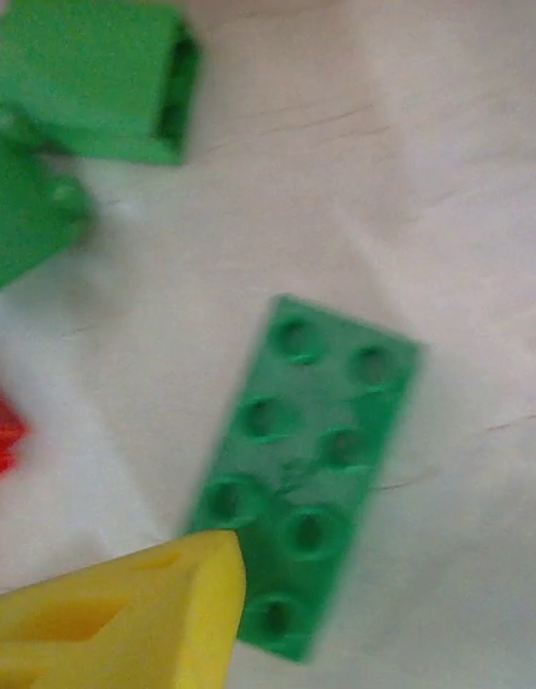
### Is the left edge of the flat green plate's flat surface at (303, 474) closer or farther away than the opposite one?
Farther away

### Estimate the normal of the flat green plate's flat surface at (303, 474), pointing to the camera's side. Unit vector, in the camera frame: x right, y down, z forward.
(-0.25, -0.13, -0.96)

